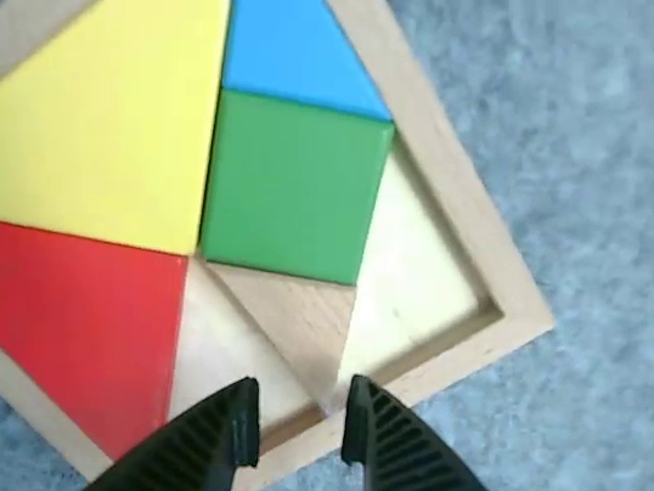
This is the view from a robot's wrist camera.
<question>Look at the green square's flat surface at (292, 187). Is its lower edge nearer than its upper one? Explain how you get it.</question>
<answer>Normal (right, down, forward): (0.07, 0.27, -0.96)
Result: nope</answer>
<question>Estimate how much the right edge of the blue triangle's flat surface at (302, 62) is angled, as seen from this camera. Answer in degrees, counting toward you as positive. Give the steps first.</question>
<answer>Normal (right, down, forward): (0.09, 0.26, -0.96)
Result: -3</answer>
